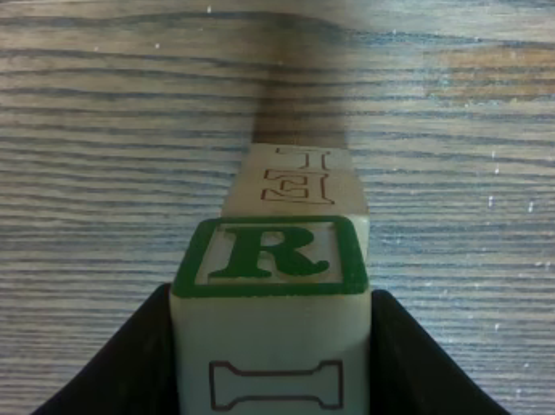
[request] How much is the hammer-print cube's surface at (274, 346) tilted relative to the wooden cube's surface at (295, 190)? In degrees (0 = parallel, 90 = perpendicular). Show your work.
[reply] Normal (right, down, forward): [-0.02, 0.30, -0.95]
Other normal: [0.04, -0.95, -0.32]
Result: 89 degrees
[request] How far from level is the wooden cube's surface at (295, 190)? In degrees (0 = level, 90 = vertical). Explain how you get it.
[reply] Normal (right, down, forward): [0.04, -0.95, -0.32]
Up: [-0.06, 0.36, -0.93]
Result: 88 degrees
